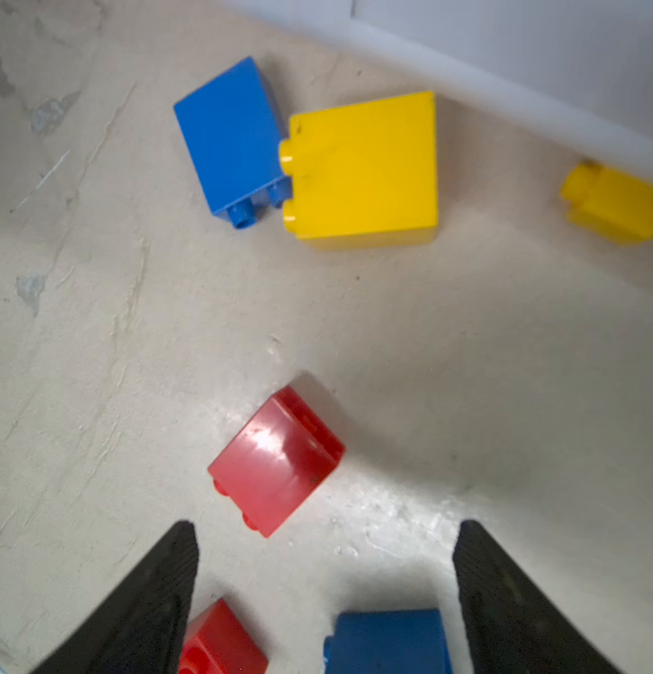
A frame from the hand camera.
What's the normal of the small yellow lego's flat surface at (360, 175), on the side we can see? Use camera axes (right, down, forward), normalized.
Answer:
(-0.23, 0.09, -0.97)
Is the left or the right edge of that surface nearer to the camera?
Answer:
the right edge
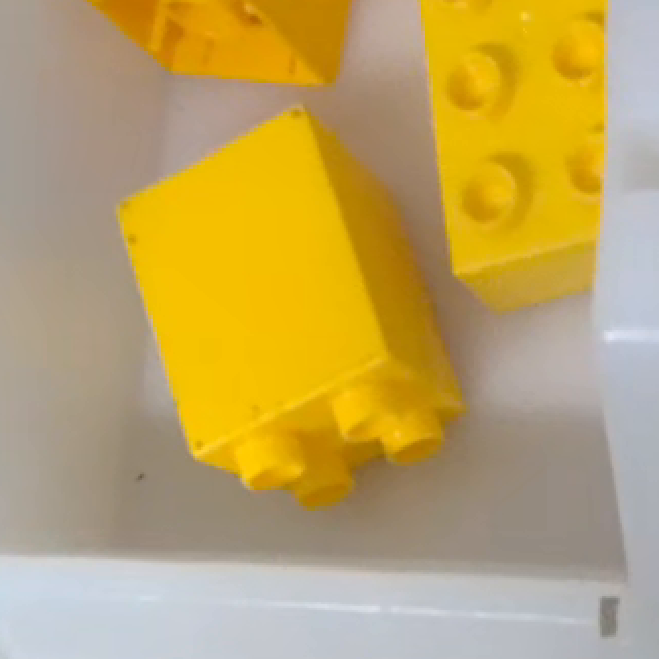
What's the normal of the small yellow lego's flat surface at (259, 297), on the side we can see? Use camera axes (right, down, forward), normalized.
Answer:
(-0.42, -0.26, -0.87)
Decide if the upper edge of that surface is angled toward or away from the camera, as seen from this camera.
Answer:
away from the camera
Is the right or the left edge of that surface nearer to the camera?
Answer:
the right edge
